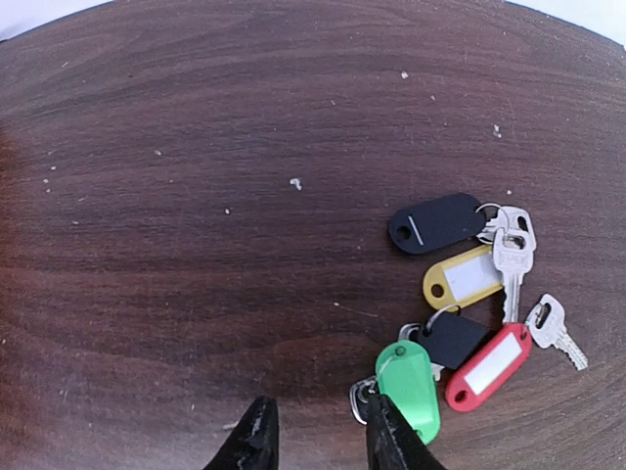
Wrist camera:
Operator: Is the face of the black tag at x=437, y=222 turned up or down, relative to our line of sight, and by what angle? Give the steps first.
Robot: Normal (right, down, forward): x=-0.01, y=-0.36, z=-0.93
Result: 25 degrees up
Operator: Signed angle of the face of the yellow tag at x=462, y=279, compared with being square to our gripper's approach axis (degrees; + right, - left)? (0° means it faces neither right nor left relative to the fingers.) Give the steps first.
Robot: Normal (right, down, forward): x=-0.03, y=-0.28, z=-0.96
Fingers: x=0.01, y=-0.40, z=0.92
Result: 0
